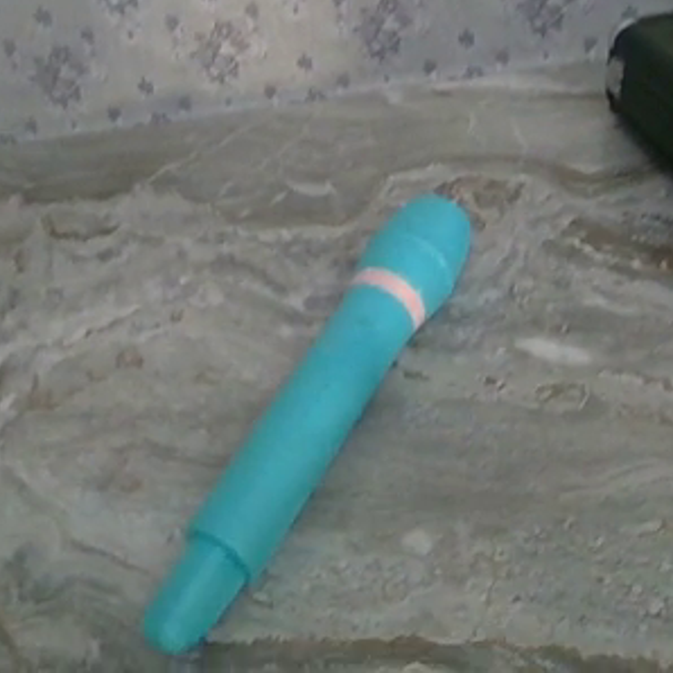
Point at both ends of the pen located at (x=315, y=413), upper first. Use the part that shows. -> (x=454, y=203) and (x=159, y=648)
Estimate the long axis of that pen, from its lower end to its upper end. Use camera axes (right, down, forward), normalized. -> [0.49, -0.70, 0.52]
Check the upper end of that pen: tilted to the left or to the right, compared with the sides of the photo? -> to the right
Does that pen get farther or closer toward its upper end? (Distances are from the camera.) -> farther
